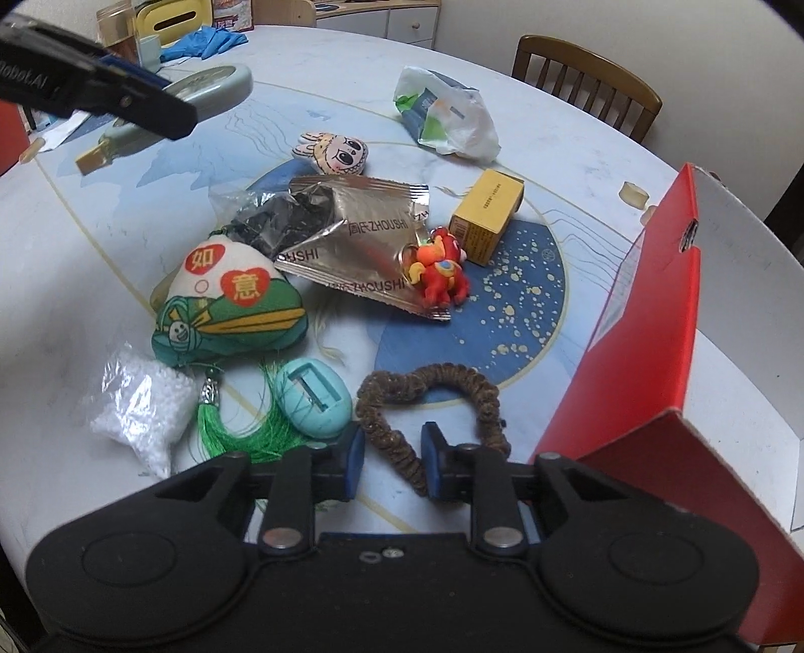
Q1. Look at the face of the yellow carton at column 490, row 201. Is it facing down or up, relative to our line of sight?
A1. up

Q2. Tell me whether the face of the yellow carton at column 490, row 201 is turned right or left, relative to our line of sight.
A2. right

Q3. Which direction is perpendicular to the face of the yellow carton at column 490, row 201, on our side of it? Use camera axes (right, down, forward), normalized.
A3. x=0.09, y=-0.55, z=-0.83

